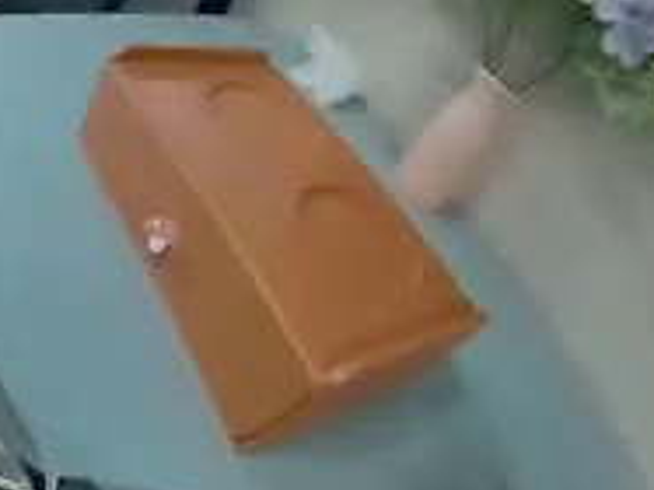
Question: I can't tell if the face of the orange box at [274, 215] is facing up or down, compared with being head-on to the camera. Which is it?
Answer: up

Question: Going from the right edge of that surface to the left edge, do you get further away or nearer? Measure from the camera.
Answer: nearer

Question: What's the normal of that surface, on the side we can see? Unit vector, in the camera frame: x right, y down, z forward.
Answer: [0.54, -0.61, -0.58]

